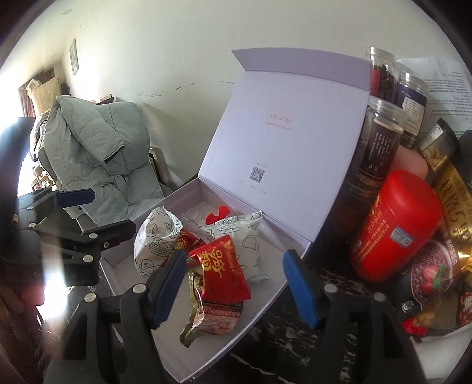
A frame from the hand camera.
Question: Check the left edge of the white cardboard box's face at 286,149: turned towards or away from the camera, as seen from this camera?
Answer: away

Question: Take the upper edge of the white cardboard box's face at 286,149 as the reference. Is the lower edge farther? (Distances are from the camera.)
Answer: no

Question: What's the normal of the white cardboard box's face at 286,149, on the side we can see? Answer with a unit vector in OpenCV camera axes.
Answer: x=-0.55, y=-0.09, z=-0.83

